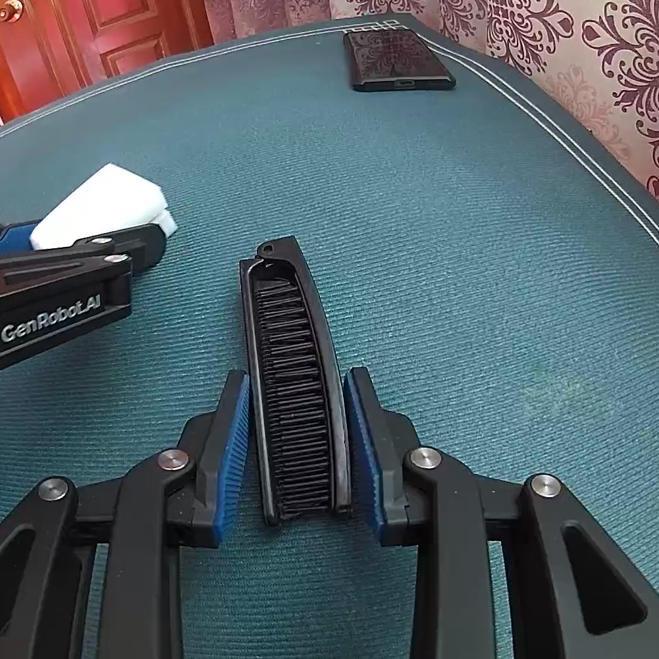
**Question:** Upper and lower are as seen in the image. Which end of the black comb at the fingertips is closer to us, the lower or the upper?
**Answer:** Lower

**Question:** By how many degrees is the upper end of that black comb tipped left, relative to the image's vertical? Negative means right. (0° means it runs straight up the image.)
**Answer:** 9

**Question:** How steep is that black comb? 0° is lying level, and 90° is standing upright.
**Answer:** 1 deg

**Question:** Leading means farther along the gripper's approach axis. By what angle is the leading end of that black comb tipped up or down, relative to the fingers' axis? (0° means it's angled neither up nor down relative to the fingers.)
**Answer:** Up by 34 deg

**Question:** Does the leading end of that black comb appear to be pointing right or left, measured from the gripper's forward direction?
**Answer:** Left

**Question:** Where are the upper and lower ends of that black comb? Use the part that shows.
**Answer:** (271, 239) and (314, 519)

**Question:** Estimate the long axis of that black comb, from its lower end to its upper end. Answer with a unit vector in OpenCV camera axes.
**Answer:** (-0.19, -0.82, 0.54)

